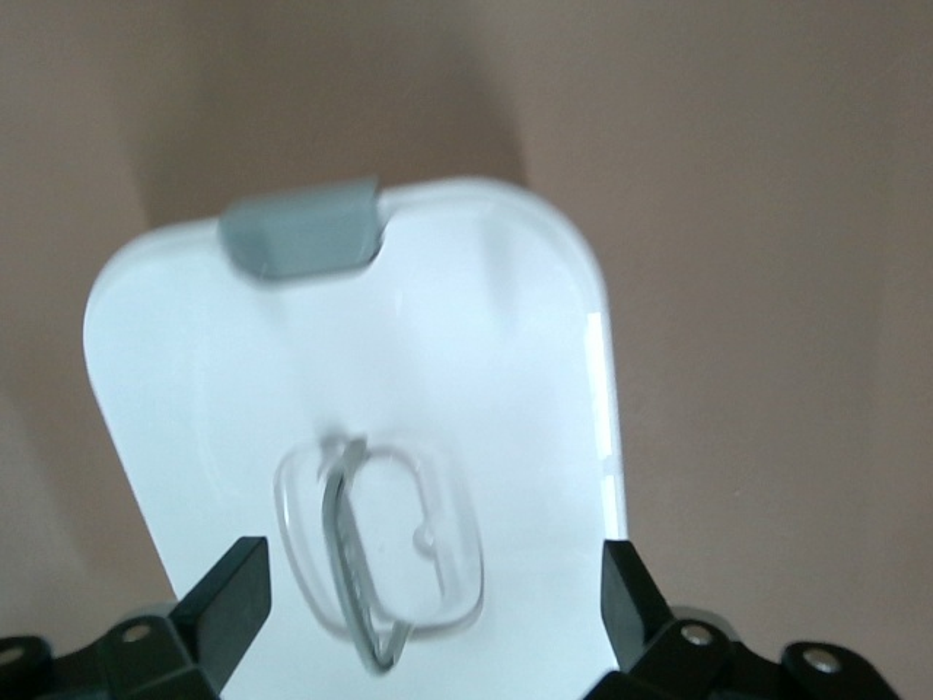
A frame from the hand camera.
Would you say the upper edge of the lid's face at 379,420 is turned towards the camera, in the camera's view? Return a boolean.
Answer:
true
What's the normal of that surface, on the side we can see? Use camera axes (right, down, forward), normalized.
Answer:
[-0.04, 0.37, -0.93]
